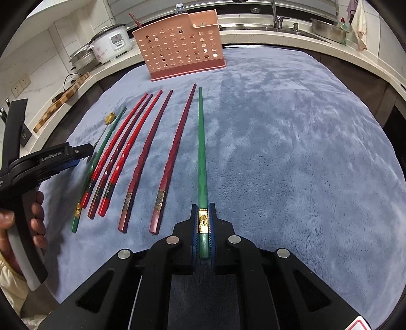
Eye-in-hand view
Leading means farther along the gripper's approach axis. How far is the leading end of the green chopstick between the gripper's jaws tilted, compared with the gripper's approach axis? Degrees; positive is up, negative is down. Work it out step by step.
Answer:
Ends: upper (200, 87); lower (204, 259)
Axis, lower to upper (right, down, forward): [-0.02, -0.77, 0.64]
Fingers: [0.00, -0.22, 0.98]
Result: 38
